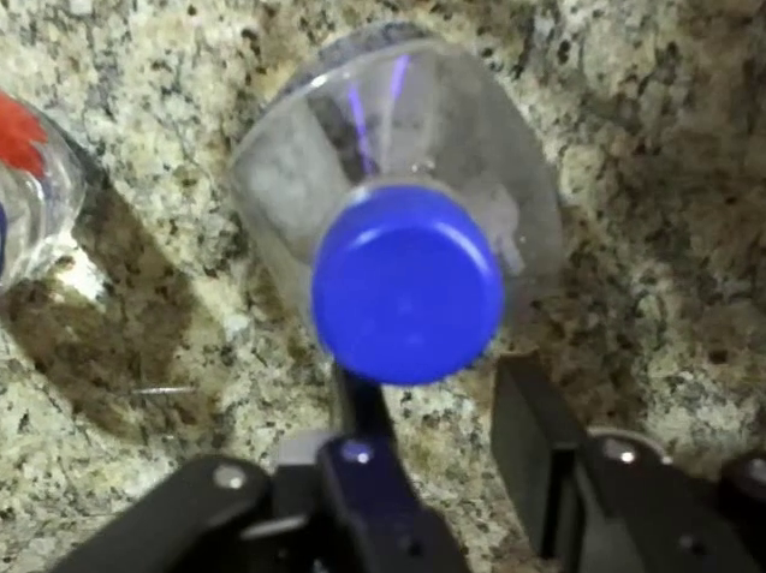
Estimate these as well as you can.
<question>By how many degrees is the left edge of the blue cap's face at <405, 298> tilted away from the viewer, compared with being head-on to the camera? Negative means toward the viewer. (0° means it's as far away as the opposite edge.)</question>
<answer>-3</answer>
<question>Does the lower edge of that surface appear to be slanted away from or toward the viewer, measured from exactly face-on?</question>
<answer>away</answer>
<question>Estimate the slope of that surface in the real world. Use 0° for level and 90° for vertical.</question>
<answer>1 degree</answer>
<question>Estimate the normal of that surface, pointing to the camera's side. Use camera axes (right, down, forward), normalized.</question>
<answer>(0.03, 0.29, -0.96)</answer>
